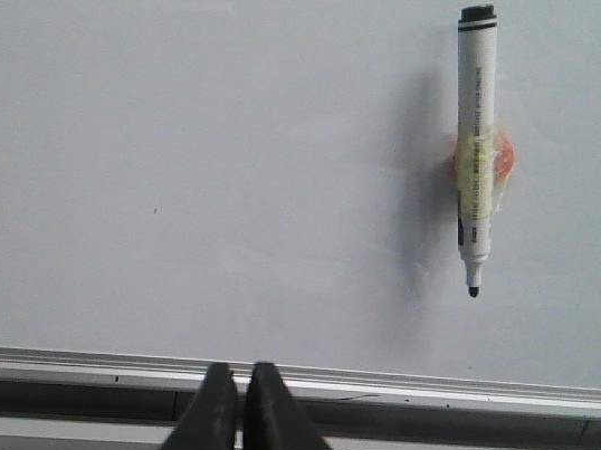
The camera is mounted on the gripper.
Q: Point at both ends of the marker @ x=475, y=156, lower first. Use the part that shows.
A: x=473, y=296 and x=478, y=5
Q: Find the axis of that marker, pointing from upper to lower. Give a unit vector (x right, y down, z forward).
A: [0.10, 0.94, 0.31]
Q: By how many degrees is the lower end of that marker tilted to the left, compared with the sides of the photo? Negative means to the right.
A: 1
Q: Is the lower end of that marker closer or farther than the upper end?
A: farther
